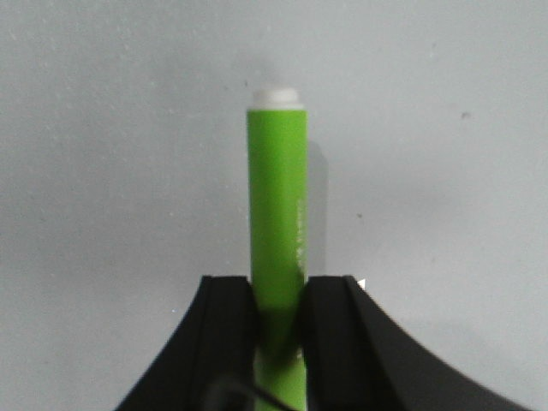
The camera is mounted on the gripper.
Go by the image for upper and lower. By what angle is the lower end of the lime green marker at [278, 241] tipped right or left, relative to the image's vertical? 1° right.
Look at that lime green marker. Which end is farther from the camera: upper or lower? The lower end.
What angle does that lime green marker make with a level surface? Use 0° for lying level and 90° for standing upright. 6°.
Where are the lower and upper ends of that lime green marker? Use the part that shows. [280, 409] and [276, 88]
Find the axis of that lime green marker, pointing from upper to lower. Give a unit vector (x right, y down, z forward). x=0.01, y=0.96, z=0.28
